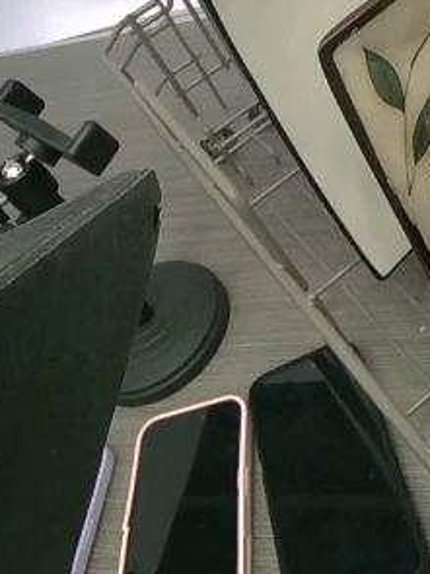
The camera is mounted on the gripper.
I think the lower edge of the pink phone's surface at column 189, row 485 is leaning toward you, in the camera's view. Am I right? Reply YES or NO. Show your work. Normal (right, down, forward): x=-0.45, y=-0.56, z=-0.69
Result: YES
